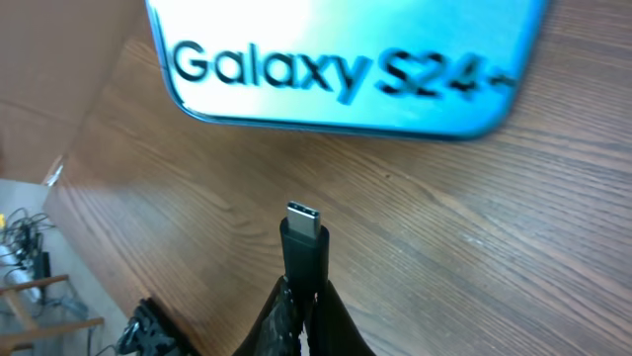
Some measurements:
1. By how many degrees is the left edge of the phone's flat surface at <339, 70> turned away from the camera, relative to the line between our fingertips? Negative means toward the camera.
5
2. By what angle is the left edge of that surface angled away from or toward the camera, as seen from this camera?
2 degrees away
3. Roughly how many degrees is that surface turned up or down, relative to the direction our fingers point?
7 degrees down
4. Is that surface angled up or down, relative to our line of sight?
down
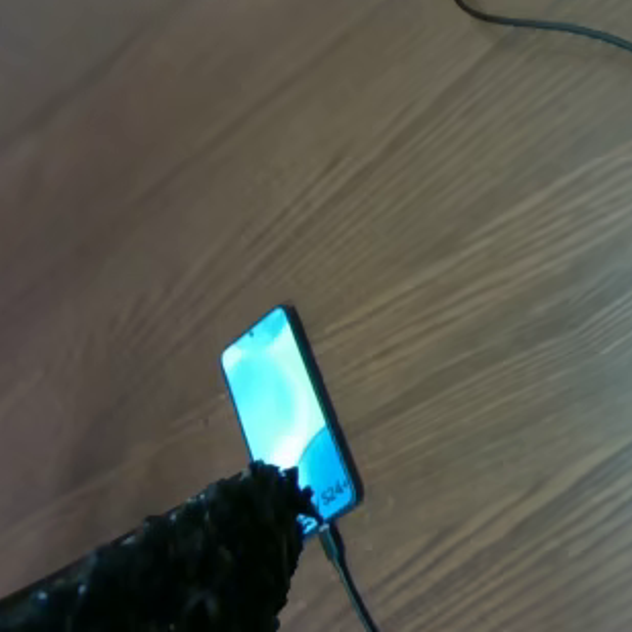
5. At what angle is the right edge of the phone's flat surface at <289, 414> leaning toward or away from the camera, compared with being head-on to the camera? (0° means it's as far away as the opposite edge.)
49 degrees toward
